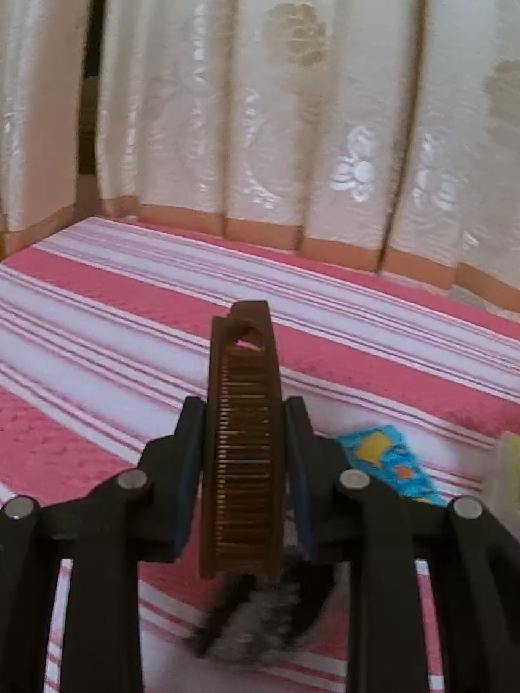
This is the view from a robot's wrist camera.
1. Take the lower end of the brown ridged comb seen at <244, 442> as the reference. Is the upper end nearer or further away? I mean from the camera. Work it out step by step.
Ends: upper <246, 301>; lower <241, 580>
Axis, lower to upper (right, down, forward): x=-0.01, y=-0.83, z=0.56
Result: further away
